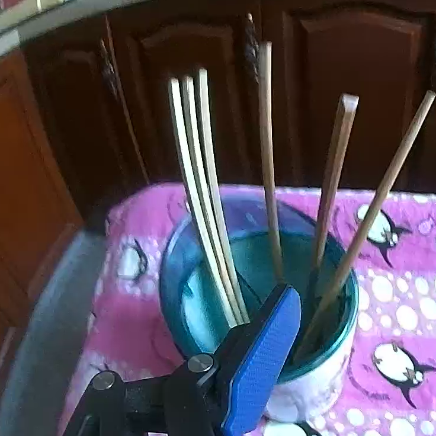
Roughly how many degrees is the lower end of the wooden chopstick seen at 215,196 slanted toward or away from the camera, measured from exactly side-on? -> 5° away
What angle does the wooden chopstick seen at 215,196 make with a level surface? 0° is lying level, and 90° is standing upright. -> 58°
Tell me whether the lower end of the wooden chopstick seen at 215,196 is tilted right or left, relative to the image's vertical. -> right
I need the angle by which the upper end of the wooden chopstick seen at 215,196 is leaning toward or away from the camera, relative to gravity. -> 31° away
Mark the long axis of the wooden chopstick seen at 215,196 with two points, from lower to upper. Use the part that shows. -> 245,322 and 200,67
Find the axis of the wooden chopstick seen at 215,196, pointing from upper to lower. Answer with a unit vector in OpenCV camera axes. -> [0.20, 0.97, 0.14]
